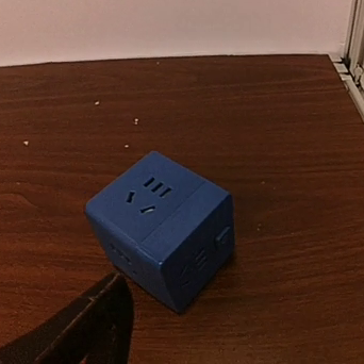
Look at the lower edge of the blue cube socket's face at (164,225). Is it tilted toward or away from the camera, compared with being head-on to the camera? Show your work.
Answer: Normal (right, down, forward): [-0.11, -0.68, -0.73]
Result: Toward
